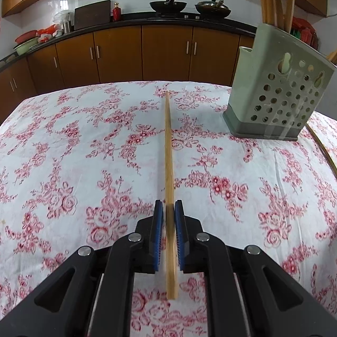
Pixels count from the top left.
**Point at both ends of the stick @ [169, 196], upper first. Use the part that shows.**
[167, 91] and [172, 299]

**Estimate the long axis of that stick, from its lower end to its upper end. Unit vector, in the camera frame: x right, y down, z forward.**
(-0.02, -0.77, 0.64)

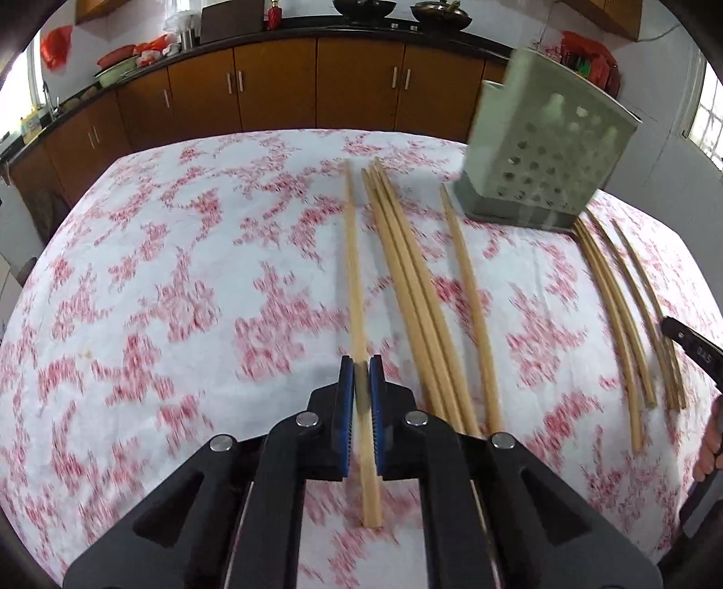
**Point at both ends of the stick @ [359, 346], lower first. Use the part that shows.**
[373, 528] and [346, 161]

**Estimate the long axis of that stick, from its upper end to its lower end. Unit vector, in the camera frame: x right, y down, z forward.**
(0.07, 0.81, -0.58)

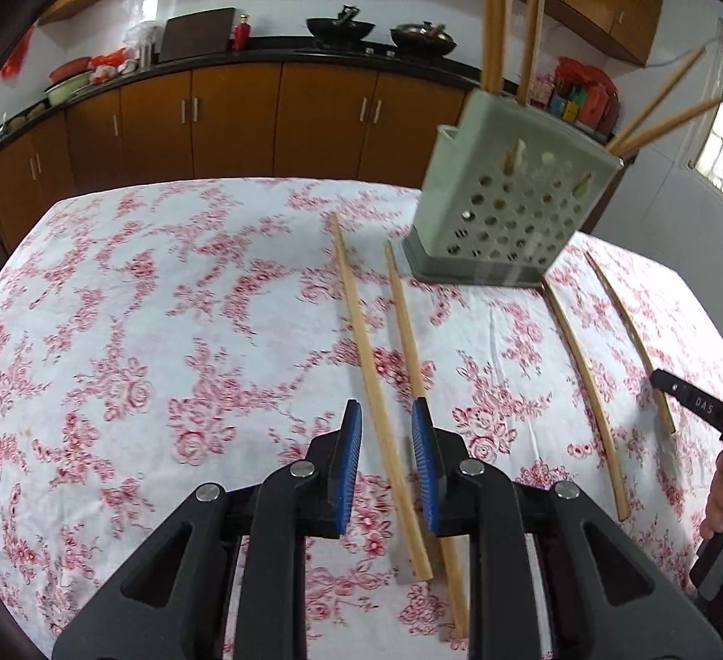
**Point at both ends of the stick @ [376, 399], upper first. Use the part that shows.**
[333, 213] and [425, 581]

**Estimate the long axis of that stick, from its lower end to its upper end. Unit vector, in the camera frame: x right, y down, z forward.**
(-0.18, -0.77, 0.61)

